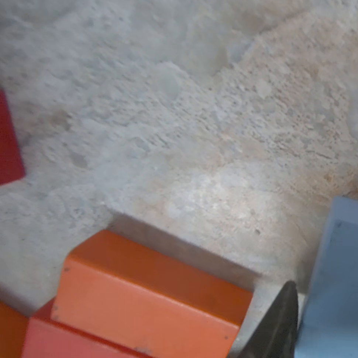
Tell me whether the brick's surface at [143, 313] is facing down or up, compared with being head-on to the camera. down
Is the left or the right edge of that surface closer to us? right
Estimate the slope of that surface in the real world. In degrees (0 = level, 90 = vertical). 0 degrees
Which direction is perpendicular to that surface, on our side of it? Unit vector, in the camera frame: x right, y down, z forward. (-0.52, 0.37, -0.77)
